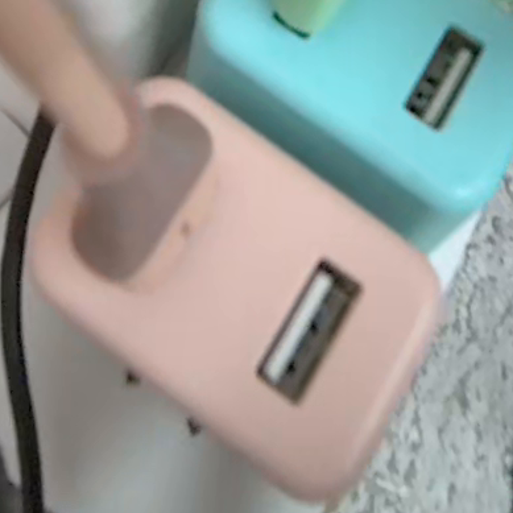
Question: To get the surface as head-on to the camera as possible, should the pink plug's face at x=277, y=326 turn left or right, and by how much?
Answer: Turn it left by 6°.

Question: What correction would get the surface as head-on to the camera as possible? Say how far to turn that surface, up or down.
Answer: Turn it down by 4°.

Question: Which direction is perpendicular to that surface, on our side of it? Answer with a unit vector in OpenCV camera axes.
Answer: [0.09, -0.13, -0.99]

